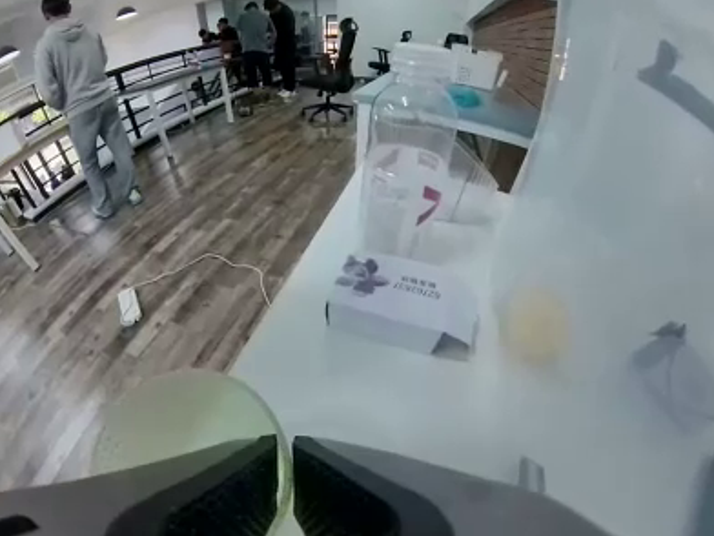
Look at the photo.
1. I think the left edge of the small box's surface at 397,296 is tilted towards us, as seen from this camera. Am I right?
yes
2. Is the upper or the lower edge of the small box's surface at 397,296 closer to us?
the lower edge
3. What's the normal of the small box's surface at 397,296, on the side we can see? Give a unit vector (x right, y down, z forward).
x=0.14, y=-0.67, z=-0.73
